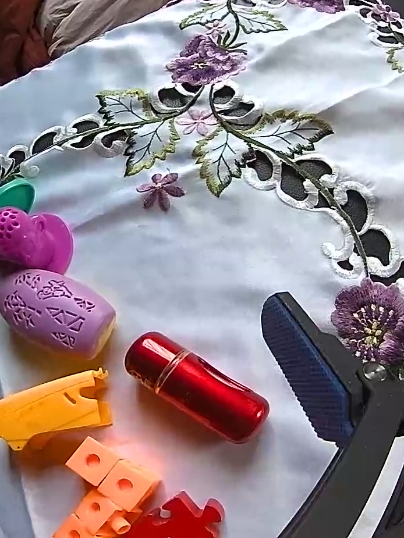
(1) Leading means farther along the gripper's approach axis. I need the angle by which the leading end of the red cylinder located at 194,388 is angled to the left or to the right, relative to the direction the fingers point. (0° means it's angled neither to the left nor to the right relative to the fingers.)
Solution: 49 degrees left
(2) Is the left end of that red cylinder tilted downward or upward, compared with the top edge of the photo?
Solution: up
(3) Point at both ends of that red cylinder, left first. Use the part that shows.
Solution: 130,344 and 260,428
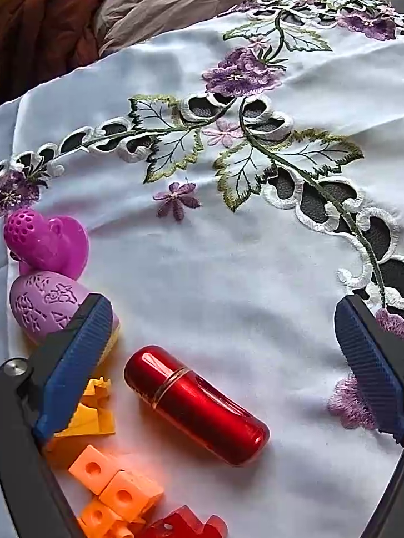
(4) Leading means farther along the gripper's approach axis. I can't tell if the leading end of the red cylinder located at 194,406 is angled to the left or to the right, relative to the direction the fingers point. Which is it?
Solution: left
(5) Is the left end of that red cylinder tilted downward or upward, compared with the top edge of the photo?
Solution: up
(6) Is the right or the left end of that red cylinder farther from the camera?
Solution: left
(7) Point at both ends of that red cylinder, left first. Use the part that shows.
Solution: 134,354 and 258,452
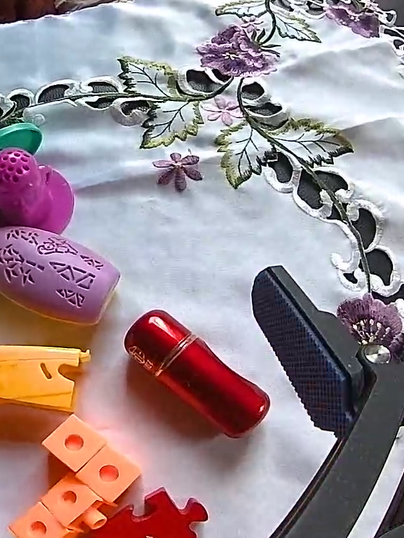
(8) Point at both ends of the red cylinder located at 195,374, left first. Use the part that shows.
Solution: 135,321 and 256,425
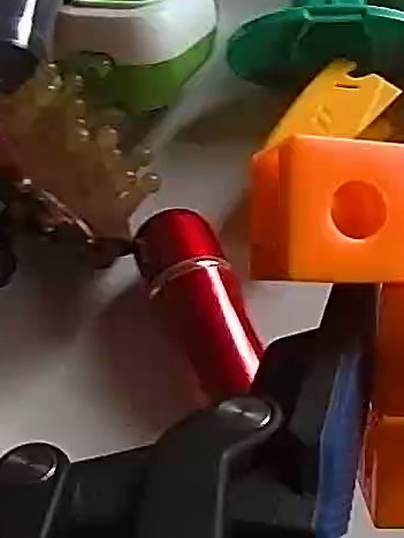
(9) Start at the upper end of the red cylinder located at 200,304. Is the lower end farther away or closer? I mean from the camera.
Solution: closer
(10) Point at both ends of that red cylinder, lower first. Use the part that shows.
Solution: 243,396 and 162,210
